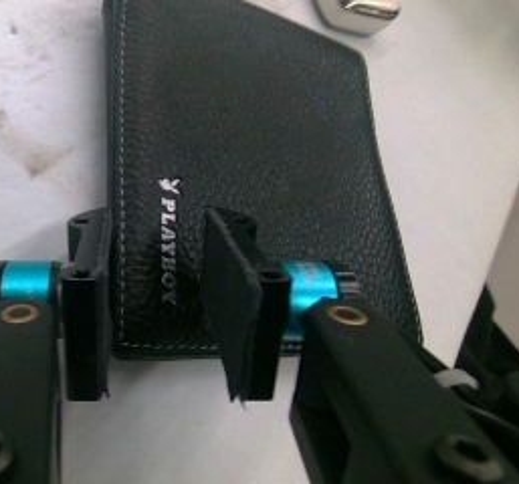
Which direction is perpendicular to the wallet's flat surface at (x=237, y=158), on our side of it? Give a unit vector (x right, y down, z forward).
[0.61, -0.33, -0.72]
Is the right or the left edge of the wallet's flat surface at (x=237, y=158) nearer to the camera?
The left edge
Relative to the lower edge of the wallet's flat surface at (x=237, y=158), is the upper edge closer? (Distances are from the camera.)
No
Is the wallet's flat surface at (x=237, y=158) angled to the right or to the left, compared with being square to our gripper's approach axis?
To the right
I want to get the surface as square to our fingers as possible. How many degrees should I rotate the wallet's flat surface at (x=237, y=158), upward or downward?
Turn it 38° downward
